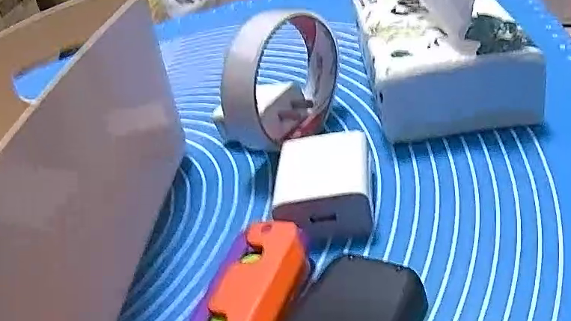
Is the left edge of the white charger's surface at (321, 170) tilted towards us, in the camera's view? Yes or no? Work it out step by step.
Normal (right, down, forward): x=-0.24, y=-0.79, z=-0.56
Result: no
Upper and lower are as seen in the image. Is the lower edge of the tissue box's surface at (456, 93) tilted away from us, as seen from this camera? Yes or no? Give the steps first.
Normal (right, down, forward): x=0.04, y=0.56, z=-0.83
Result: yes
